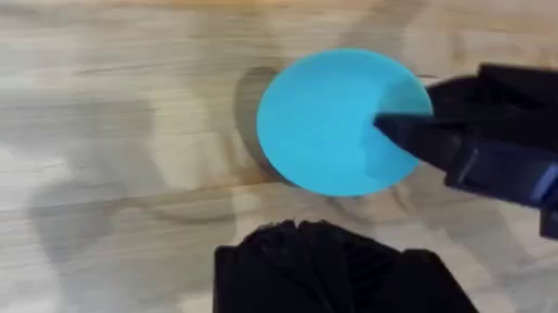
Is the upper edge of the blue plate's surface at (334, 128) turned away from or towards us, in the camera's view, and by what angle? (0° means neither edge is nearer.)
towards by 20 deg
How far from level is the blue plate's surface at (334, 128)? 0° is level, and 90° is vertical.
46 deg
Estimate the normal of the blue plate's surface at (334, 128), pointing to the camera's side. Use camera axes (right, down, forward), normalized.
[-0.16, 0.40, -0.90]
